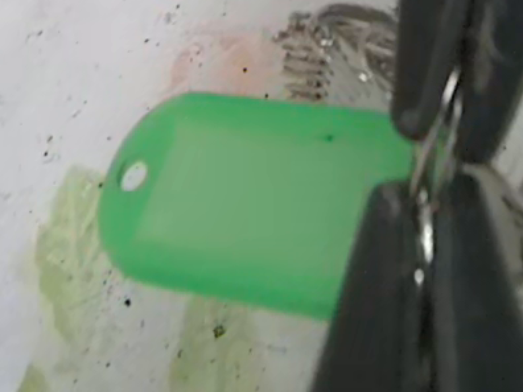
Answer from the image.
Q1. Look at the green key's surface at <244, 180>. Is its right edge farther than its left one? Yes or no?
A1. no

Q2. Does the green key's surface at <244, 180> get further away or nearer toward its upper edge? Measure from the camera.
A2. further away

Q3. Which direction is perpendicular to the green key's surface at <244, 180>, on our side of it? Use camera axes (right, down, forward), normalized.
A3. (-0.42, -0.27, -0.87)

